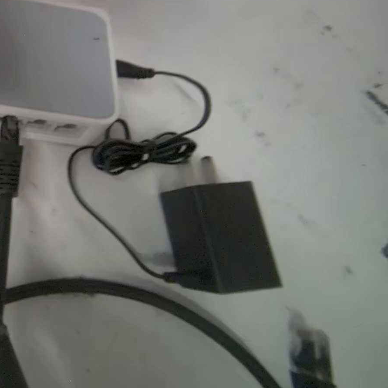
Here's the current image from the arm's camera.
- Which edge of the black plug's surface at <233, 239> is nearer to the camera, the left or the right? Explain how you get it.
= Normal (right, down, forward): x=0.68, y=-0.21, z=-0.70
Result: Left
